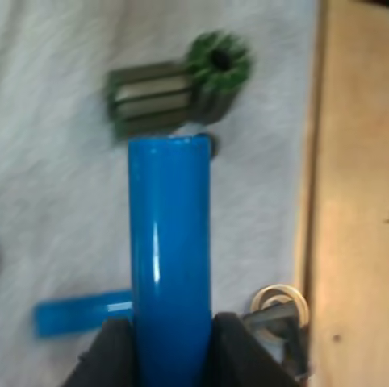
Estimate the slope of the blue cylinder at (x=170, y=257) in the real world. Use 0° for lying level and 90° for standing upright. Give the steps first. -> Ends: lower (x=173, y=386); upper (x=166, y=137)
Axis, upper to lower (right, down, forward): (0.02, 1.00, 0.09)
Up: (0.24, -0.34, -0.91)
Result: 24°.
